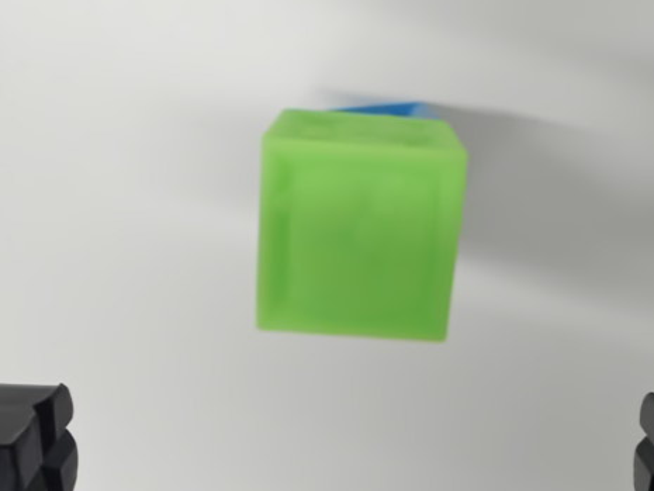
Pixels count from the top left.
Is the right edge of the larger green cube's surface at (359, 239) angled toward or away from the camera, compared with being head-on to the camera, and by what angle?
toward by 3°
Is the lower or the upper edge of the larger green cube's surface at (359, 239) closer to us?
upper
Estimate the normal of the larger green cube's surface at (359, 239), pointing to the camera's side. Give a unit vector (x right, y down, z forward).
[-0.09, 0.31, -0.95]
